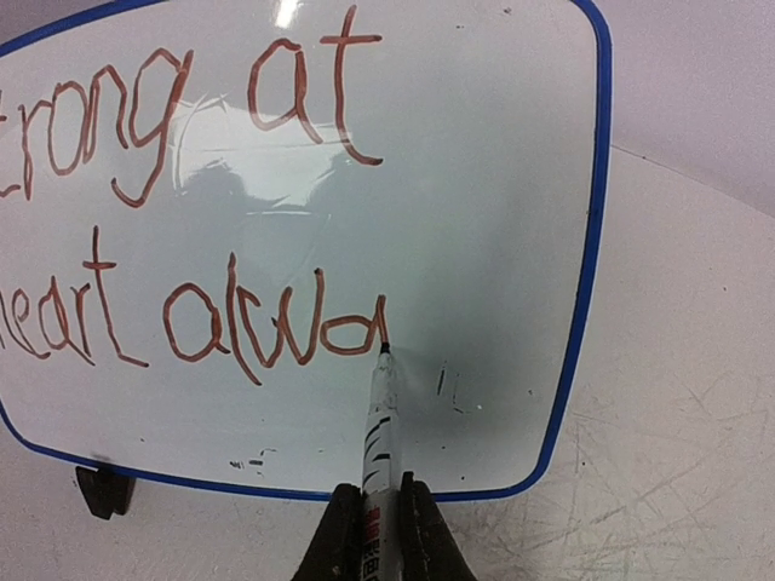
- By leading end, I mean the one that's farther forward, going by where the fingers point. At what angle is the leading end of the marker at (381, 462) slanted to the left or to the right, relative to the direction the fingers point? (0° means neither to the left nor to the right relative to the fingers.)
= 2 deg right
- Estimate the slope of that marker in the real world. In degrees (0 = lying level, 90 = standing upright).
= 32 deg
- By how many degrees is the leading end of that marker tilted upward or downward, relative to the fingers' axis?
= 6 deg down
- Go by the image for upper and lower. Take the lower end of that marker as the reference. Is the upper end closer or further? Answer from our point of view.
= further
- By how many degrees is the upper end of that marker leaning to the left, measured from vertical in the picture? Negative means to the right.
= -1
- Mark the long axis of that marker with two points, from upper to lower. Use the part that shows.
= (384, 344) and (378, 580)
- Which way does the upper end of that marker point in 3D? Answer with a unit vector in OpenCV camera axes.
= [0.00, -0.34, 0.94]
